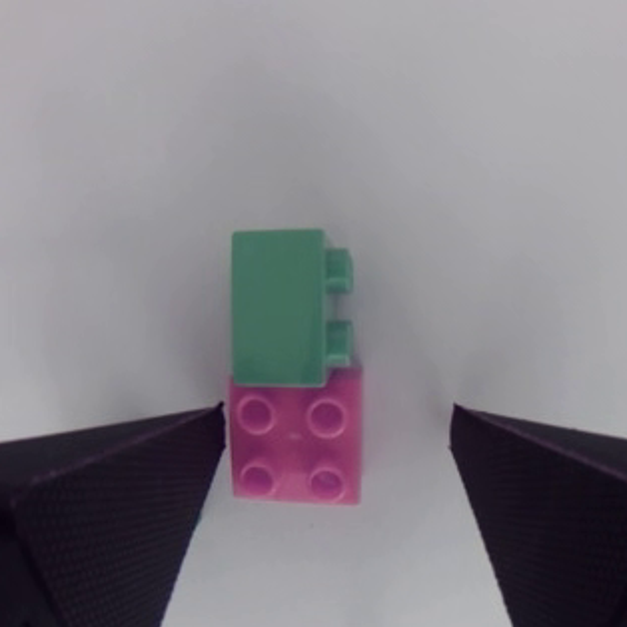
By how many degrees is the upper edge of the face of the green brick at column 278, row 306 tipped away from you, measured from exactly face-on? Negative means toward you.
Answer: -1
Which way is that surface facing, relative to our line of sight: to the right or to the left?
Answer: Left
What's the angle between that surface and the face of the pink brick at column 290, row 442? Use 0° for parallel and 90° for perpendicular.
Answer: 3°
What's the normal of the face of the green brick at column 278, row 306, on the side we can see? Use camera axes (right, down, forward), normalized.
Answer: x=-0.11, y=0.03, z=-0.99
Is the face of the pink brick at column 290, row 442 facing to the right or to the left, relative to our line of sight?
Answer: Left
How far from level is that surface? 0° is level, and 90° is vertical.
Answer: 4°
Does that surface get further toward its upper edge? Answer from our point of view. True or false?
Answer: False
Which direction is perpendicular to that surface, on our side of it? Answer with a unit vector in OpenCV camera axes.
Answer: x=-0.09, y=0.08, z=-0.99
